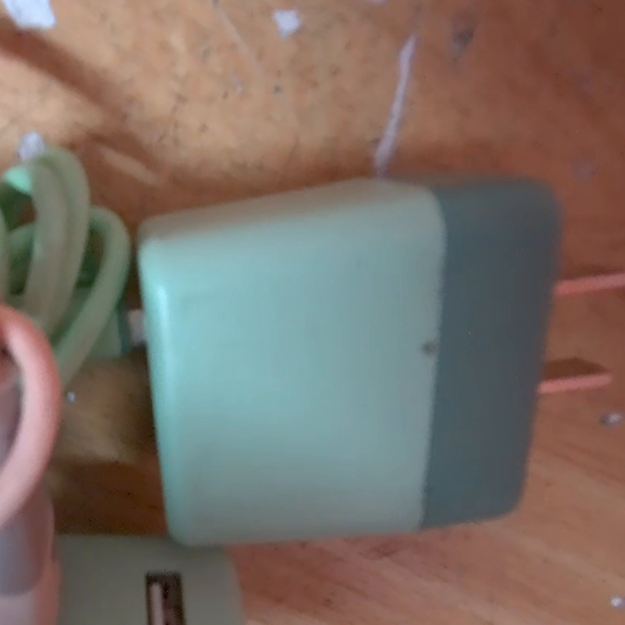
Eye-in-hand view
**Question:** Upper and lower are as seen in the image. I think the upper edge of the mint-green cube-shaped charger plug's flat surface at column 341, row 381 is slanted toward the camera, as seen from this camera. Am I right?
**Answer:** Yes.

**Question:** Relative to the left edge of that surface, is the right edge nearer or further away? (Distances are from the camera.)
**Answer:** Further away.

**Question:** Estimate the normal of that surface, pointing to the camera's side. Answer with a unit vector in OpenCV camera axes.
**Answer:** [0.28, 0.27, -0.92]

